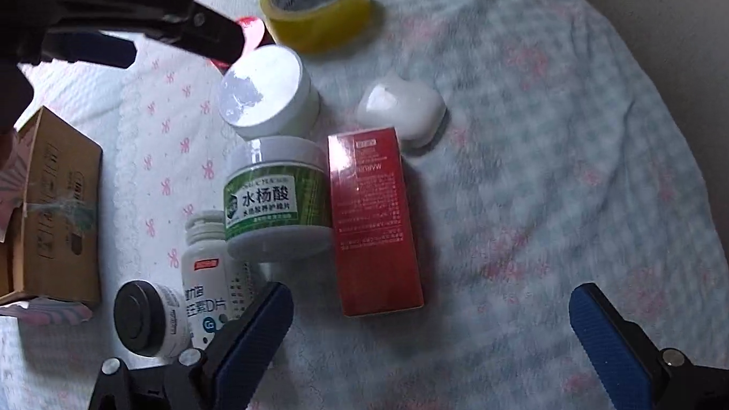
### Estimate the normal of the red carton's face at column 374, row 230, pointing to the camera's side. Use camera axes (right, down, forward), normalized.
[-0.15, -0.24, -0.96]

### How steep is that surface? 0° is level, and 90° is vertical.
1°.

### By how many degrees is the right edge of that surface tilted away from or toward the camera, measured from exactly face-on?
Toward by 7°.

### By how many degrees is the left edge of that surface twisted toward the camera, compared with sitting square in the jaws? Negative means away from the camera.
2

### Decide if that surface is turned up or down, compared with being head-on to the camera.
Up.

